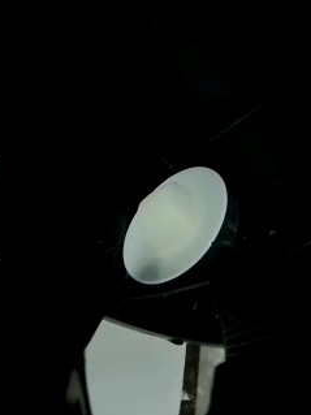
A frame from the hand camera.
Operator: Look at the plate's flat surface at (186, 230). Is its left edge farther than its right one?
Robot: yes
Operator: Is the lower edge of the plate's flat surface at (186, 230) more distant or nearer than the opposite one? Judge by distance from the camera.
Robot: nearer
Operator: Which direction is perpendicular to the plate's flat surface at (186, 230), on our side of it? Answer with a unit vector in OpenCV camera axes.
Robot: [-0.64, -0.50, -0.59]
